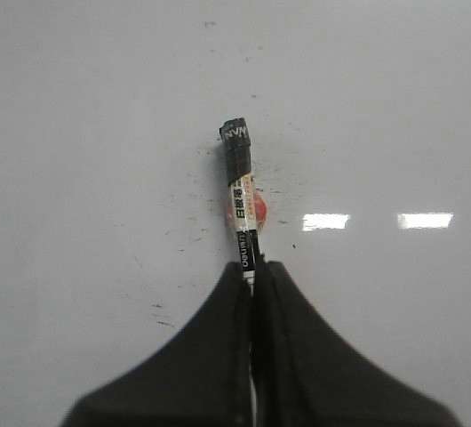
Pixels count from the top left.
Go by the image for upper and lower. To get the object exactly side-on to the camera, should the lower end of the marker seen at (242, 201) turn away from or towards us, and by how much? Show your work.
Ends: lower (252, 284); upper (232, 119)
Axis, upper to lower (right, down, forward): x=0.12, y=0.99, z=-0.09
Result: Turn it away from us by 7°
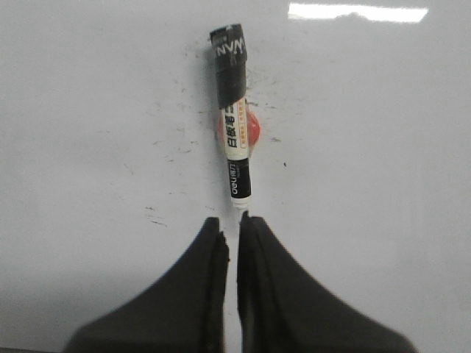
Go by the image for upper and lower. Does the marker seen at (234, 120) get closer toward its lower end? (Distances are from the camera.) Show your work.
Ends: lower (241, 210); upper (227, 25)
Axis, upper to lower (right, down, forward): x=0.07, y=0.91, z=0.40
Result: No
